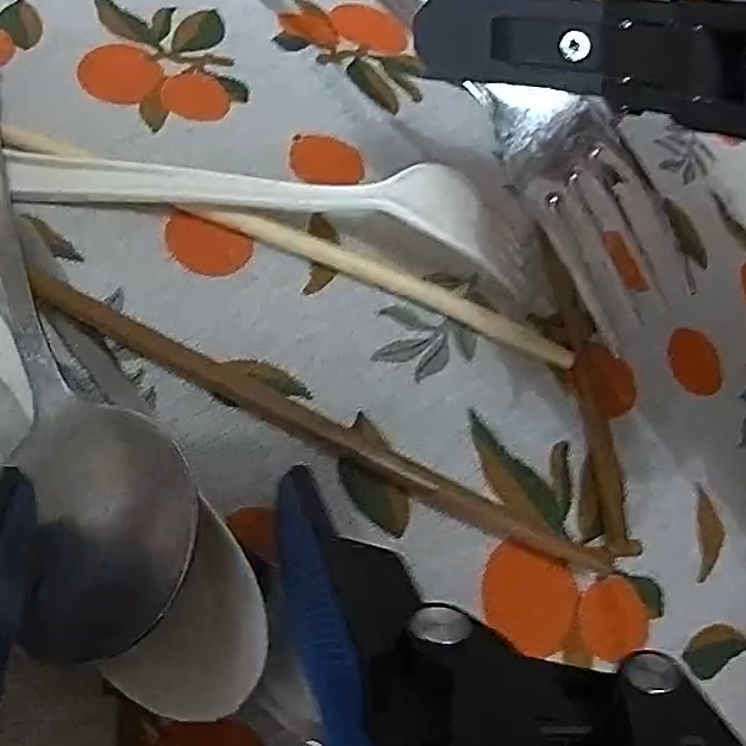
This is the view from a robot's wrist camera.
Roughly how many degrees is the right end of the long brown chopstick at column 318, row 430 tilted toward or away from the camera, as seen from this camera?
4 degrees away
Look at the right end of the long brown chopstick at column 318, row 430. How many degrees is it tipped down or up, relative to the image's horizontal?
27 degrees down
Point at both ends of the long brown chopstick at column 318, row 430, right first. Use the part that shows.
column 611, row 576 and column 25, row 277
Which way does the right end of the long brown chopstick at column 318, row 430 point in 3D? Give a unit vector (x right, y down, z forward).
[0.89, 0.45, 0.08]
